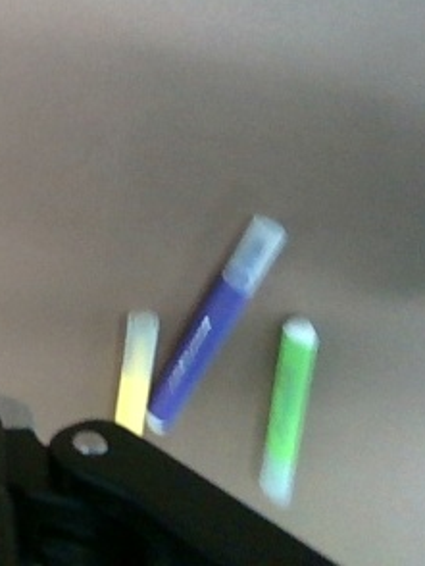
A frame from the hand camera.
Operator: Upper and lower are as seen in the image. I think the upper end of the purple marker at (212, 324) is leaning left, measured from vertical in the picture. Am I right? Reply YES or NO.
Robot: NO
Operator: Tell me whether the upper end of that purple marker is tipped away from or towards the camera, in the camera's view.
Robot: towards
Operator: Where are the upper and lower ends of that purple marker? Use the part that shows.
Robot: (275, 222) and (148, 427)
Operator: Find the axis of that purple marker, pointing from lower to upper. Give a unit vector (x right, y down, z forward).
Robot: (0.48, -0.79, -0.40)
